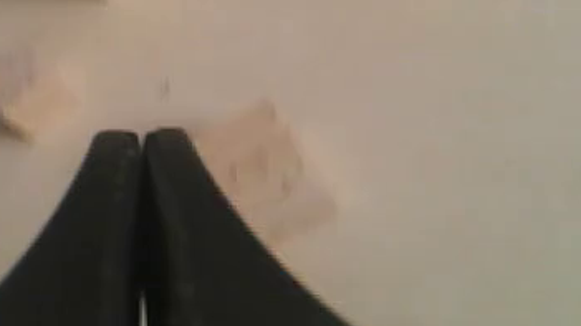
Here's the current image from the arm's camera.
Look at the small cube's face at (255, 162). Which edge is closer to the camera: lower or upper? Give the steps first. Normal (right, down, forward): x=-0.28, y=-0.44, z=-0.85
Result: Lower.
